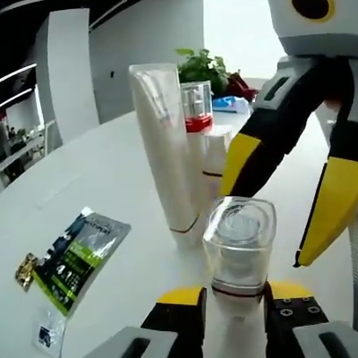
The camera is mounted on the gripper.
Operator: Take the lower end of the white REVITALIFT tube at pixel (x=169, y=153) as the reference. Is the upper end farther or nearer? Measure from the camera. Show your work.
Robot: Ends: upper (x=154, y=60); lower (x=193, y=246)
Axis, lower to upper (right, down, forward): x=-0.20, y=-0.87, z=-0.45
Result: Nearer
